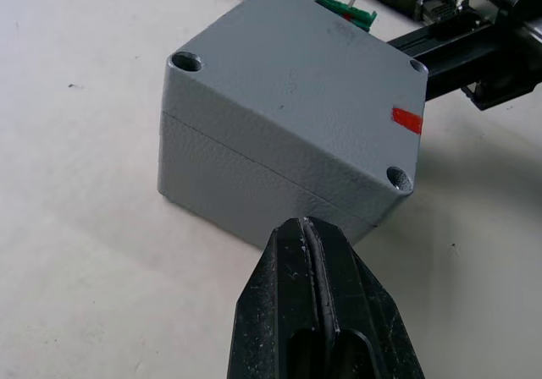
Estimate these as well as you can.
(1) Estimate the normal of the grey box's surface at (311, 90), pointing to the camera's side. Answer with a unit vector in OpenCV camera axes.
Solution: x=0.32, y=-0.57, z=-0.76
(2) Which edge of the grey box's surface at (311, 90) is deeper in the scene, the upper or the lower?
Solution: The upper edge.
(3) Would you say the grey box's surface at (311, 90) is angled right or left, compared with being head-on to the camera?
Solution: Right.
